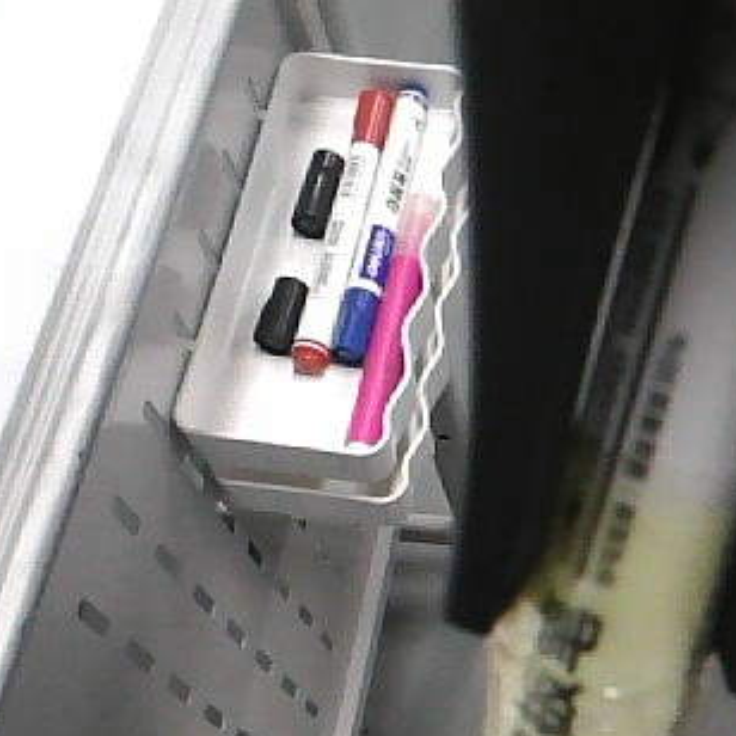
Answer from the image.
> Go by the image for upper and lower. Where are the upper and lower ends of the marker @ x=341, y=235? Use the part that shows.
x=382, y=90 and x=303, y=373
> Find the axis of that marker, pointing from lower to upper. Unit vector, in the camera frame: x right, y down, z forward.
[0.22, -0.83, 0.51]
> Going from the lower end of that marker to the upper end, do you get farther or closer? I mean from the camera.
Farther
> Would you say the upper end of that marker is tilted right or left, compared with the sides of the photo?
Right
